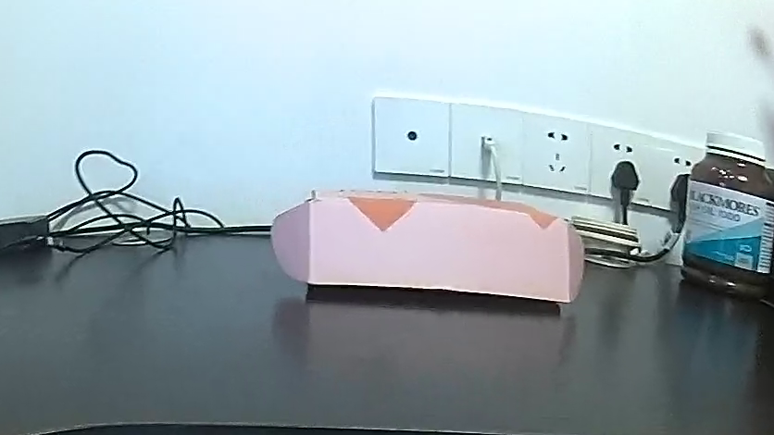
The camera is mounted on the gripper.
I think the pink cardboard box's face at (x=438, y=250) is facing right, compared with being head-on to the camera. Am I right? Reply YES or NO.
YES

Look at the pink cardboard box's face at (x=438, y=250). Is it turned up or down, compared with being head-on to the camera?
Up

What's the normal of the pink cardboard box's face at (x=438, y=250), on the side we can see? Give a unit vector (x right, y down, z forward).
[0.11, -0.21, -0.97]

